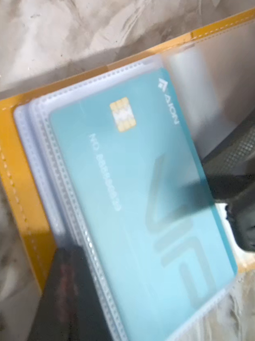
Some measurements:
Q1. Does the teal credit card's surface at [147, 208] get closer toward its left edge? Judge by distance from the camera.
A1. Yep

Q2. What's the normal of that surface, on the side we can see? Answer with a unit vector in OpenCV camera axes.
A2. (0.53, 0.04, -0.85)

